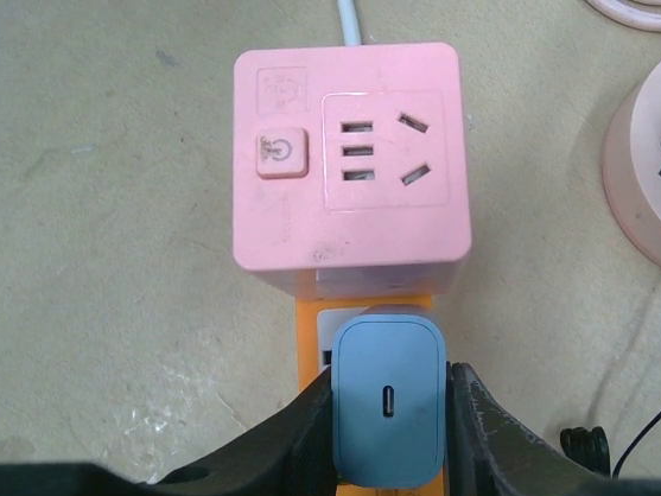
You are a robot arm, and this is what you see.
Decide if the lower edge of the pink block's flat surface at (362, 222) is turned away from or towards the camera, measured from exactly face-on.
Towards
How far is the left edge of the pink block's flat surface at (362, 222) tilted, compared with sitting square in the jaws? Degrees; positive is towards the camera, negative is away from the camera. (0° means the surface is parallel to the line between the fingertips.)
1
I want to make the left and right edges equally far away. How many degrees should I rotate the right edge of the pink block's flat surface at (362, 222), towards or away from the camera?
Turn it away from the camera by 5°
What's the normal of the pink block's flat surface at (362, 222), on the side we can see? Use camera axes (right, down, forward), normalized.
x=-0.15, y=-0.21, z=-0.97
